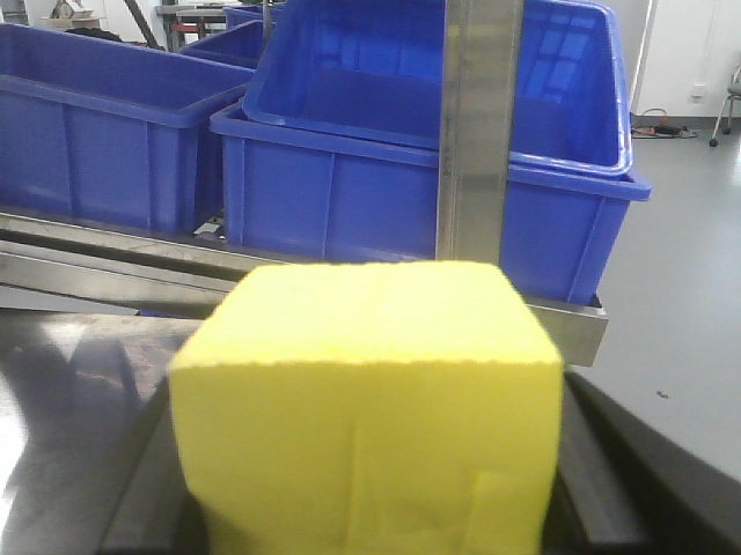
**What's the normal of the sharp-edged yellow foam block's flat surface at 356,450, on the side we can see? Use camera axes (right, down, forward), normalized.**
(-0.02, 0.42, -0.91)

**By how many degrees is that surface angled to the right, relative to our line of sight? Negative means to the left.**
-3

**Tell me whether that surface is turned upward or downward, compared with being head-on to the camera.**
down

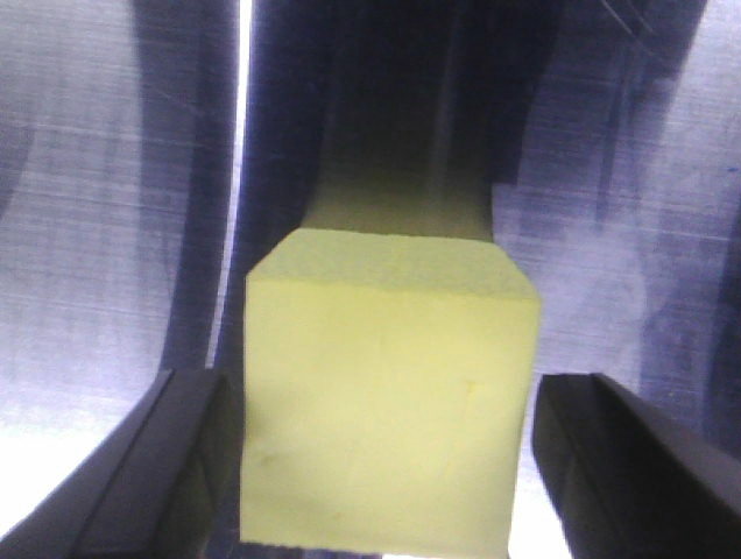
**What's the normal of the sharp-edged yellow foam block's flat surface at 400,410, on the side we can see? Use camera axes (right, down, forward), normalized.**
(-0.12, 0.15, -0.98)

